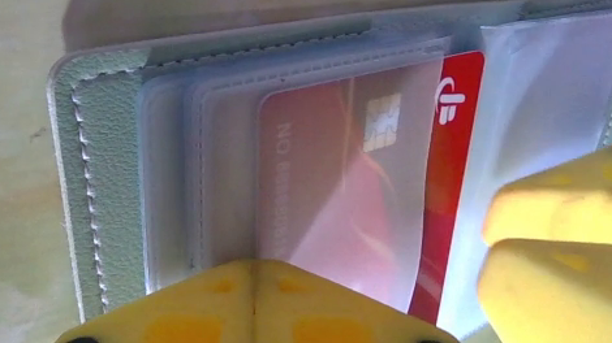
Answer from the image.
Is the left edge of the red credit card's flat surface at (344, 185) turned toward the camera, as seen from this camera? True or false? true
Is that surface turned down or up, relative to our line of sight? down
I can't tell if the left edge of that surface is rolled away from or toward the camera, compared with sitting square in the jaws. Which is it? toward
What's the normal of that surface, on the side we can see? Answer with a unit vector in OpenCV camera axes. [0.56, 0.42, -0.71]
